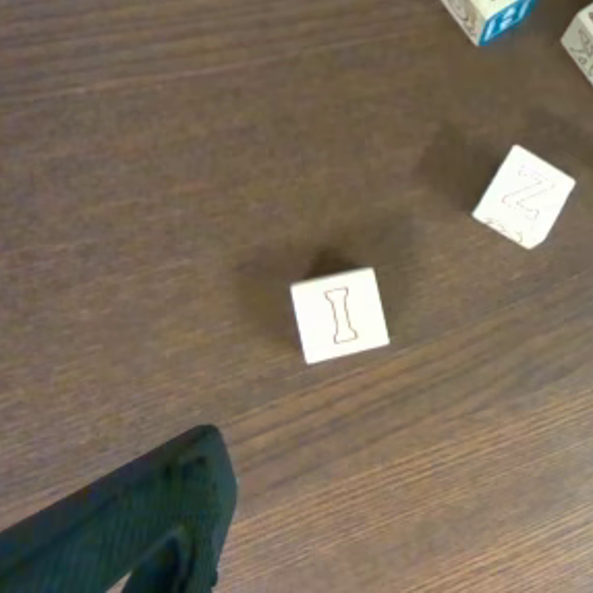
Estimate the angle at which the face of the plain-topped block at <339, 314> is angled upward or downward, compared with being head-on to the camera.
1° upward
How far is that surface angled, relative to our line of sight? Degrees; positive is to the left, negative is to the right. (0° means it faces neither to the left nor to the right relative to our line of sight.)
5
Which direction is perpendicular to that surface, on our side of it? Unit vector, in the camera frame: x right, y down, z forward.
(-0.14, -0.05, -0.99)
